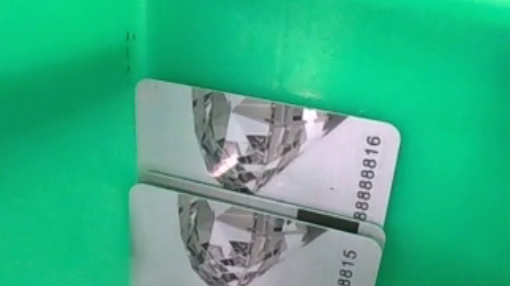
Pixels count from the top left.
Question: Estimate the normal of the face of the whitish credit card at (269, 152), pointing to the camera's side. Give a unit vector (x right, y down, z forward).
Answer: x=-0.30, y=0.21, z=-0.93

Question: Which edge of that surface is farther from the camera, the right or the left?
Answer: Left

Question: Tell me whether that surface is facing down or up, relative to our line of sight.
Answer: Down

